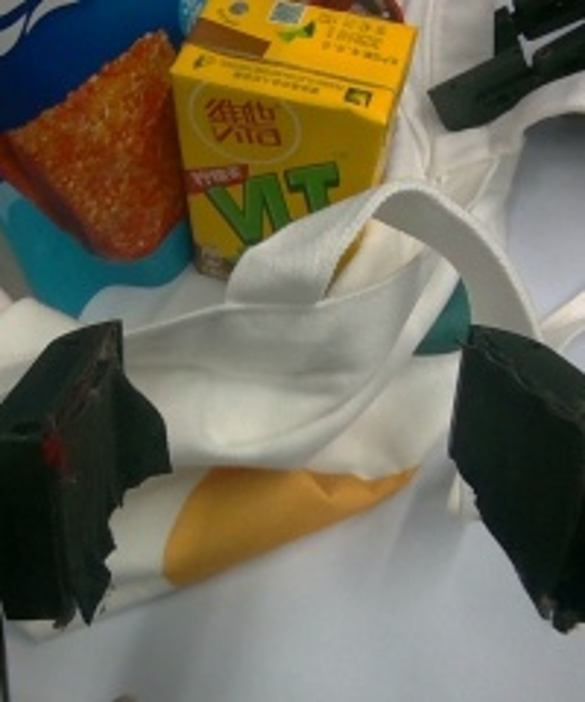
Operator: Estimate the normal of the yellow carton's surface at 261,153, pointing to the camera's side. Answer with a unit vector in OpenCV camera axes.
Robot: x=-0.27, y=0.86, z=-0.44
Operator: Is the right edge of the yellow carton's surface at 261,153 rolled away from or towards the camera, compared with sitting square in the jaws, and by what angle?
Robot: 18° towards
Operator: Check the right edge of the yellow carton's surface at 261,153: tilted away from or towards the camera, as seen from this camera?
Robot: towards
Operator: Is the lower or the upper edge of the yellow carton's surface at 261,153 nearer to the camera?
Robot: upper
